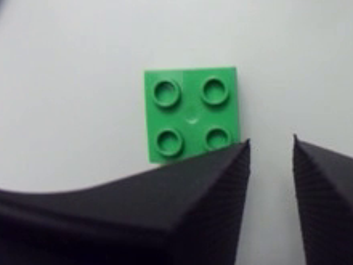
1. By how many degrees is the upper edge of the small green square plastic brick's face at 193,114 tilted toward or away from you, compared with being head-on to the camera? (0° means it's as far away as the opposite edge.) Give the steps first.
Normal (right, down, forward): [-0.05, 0.13, -0.99]
Result: toward by 4°
